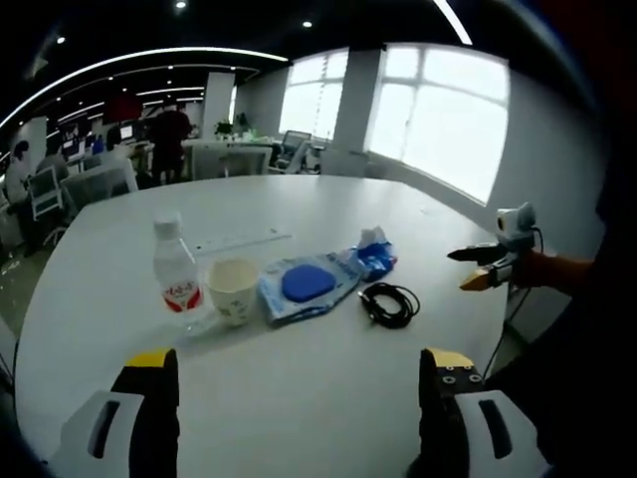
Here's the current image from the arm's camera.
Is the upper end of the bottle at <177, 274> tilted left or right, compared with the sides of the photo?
left
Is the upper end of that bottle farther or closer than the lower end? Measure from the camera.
closer
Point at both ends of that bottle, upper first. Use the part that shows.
<164, 214> and <197, 332>
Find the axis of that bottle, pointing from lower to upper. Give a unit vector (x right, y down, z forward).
x=0.04, y=-0.94, z=-0.35
